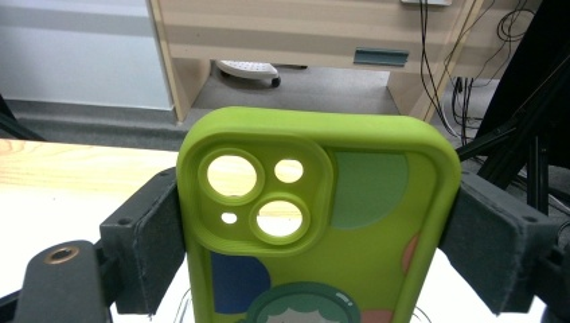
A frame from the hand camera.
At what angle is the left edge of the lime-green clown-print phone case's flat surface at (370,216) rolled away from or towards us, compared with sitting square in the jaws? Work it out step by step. Normal (right, down, forward): [0.03, 0.38, -0.93]
Line between the fingertips: [1.00, 0.01, 0.01]
Result: 1 degree towards.
